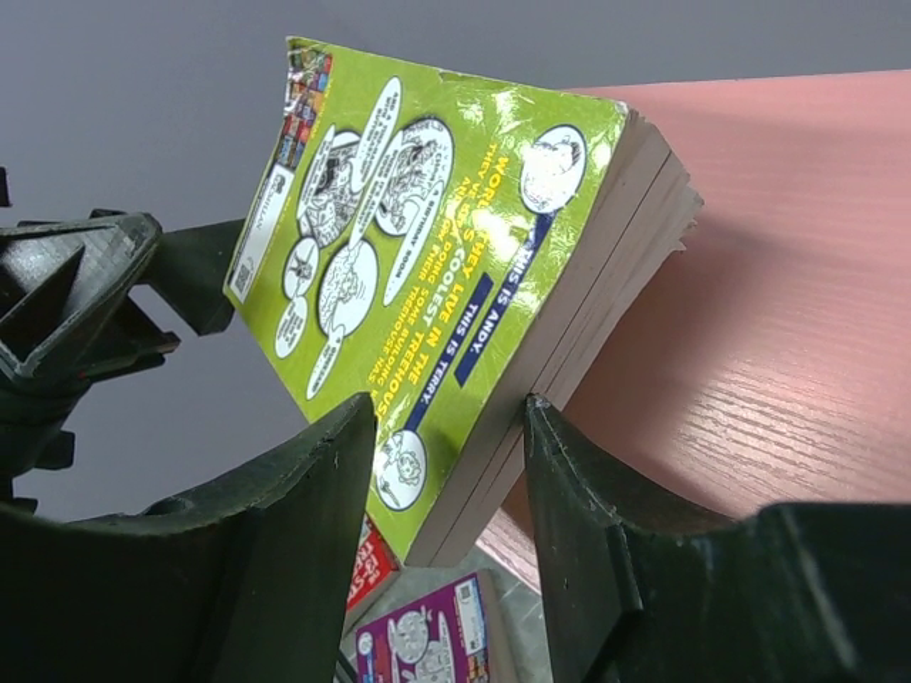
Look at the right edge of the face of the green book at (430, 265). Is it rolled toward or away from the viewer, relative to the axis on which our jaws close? toward
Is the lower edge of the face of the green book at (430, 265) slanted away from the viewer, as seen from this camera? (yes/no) no
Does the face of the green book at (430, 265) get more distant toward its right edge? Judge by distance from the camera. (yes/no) no
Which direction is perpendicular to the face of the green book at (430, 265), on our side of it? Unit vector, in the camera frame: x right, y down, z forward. x=-0.72, y=-0.17, z=-0.67
